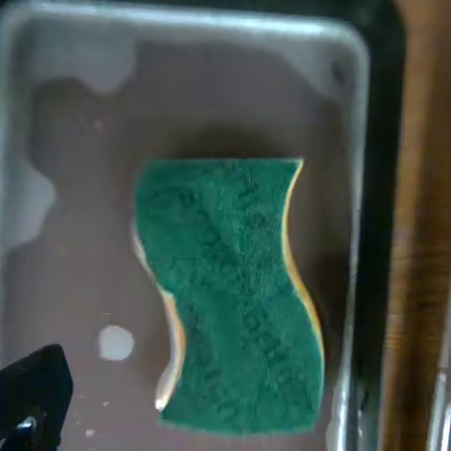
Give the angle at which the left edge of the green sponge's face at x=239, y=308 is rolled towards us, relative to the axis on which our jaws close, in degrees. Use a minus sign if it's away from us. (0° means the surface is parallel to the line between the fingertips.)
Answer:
-1
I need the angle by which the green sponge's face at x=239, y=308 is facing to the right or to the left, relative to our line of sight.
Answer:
7 degrees left
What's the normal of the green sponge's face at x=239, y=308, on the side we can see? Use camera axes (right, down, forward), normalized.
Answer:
[-0.15, 0.01, -0.99]
